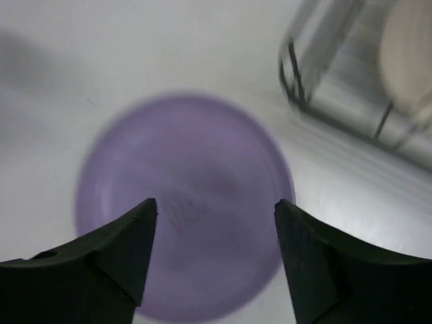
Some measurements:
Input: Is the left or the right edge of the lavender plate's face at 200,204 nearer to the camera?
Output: The right edge
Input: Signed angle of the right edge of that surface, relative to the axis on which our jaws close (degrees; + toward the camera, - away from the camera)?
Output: 9
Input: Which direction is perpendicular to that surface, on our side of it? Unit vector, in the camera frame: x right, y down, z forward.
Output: (-0.16, -0.09, -0.98)
